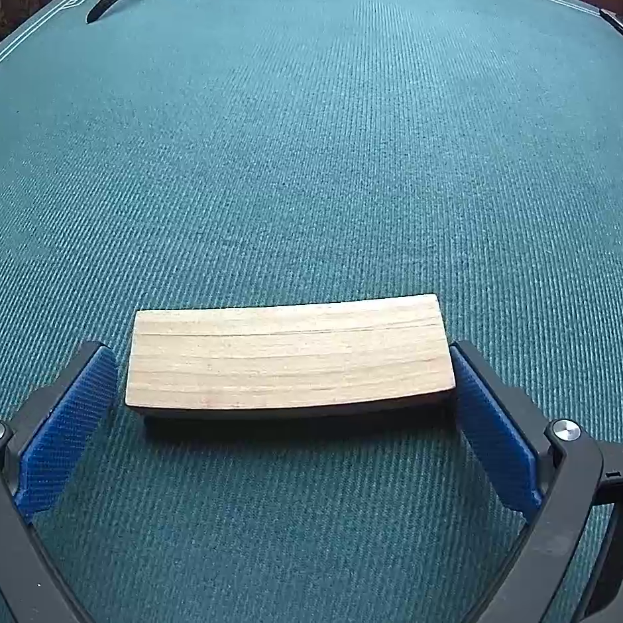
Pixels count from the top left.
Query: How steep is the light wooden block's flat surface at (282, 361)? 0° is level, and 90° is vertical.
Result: 2 degrees
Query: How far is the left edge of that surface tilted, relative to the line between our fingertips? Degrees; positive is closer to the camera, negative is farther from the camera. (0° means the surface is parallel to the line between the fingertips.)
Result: -3
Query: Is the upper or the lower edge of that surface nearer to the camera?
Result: the lower edge
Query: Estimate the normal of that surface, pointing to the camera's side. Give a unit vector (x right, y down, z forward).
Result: [0.02, -0.45, -0.89]
